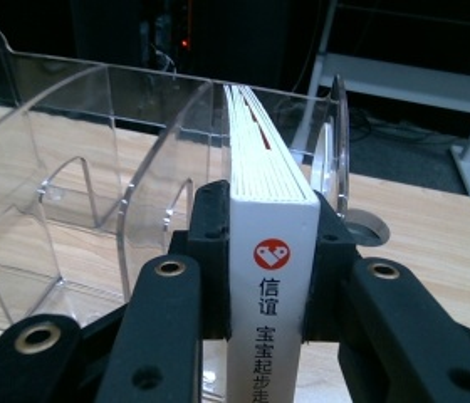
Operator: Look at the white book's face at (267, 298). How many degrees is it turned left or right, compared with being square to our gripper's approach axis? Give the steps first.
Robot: Normal (right, down, forward): x=0.05, y=0.41, z=-0.91
Fingers: x=-0.03, y=-0.31, z=0.95
Result: 1 deg right
